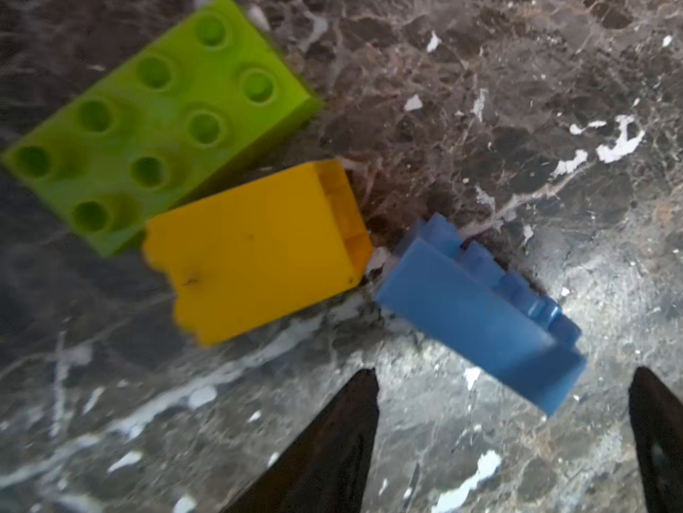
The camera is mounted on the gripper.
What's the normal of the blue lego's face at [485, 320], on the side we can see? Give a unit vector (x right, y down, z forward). (-0.19, 0.28, -0.94)
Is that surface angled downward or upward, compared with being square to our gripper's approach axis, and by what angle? up by 21°
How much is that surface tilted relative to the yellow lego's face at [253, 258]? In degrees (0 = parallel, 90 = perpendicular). 1°
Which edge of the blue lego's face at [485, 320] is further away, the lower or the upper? lower
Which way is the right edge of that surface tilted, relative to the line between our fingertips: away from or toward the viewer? away
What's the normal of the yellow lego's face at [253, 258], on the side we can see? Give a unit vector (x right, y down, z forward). (-0.20, 0.26, -0.94)
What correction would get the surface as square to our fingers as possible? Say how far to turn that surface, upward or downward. turn it down by 22°
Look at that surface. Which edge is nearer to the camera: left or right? right
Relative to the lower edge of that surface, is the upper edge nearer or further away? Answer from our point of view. nearer
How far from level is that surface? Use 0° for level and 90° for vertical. 1°
